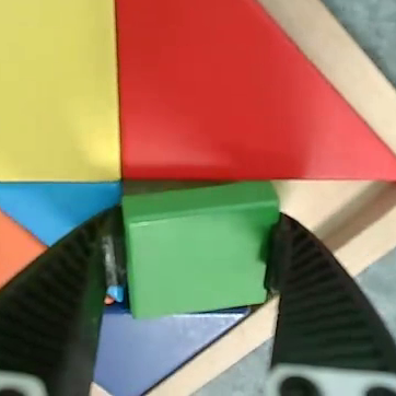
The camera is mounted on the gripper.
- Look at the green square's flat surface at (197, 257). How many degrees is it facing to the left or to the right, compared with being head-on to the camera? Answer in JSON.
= {"direction": "right", "degrees": 14}
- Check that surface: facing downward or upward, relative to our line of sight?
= Down
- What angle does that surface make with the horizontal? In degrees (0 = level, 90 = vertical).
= 11°
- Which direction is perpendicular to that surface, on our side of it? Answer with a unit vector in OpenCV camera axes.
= [0.18, 0.59, -0.79]
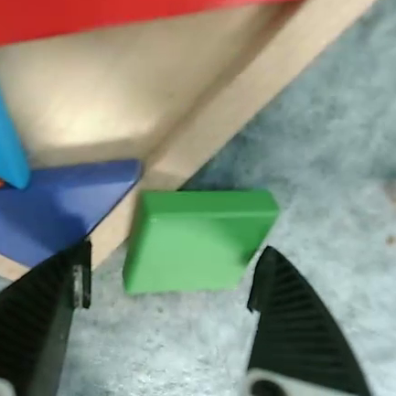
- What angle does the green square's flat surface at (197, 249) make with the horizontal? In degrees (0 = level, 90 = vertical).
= 11°
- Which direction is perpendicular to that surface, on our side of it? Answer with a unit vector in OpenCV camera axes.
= [0.25, 0.69, -0.68]
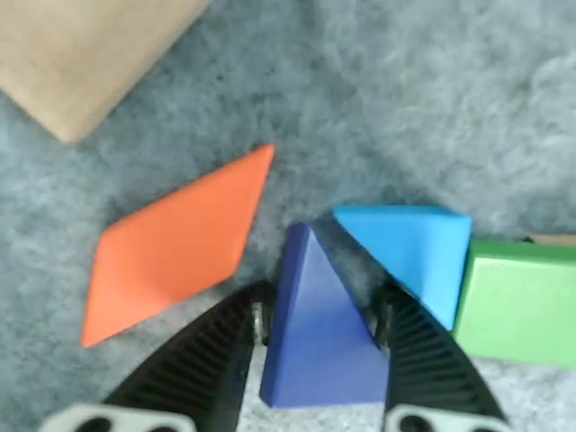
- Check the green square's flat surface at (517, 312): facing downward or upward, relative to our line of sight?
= Down
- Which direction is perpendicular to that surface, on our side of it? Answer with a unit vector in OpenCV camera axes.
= [-0.14, 0.49, -0.86]
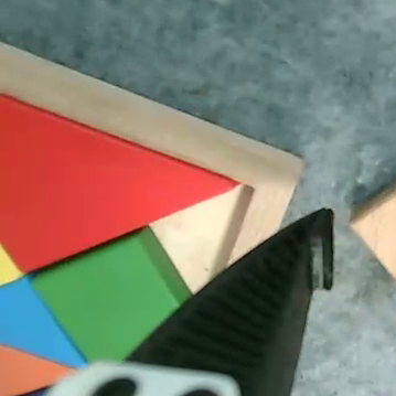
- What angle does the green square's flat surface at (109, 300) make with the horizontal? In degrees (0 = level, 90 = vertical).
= 2°
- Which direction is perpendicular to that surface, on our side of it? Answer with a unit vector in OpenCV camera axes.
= [-0.27, 0.41, -0.87]
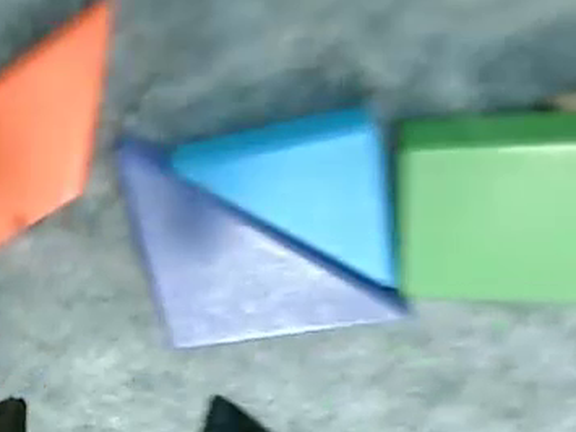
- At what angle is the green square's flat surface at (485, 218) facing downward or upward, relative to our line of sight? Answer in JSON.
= {"direction": "down", "degrees": 39}
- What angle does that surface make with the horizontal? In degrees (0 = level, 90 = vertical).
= 12°
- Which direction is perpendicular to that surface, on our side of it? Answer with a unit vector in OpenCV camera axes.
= [-0.03, 0.62, -0.79]
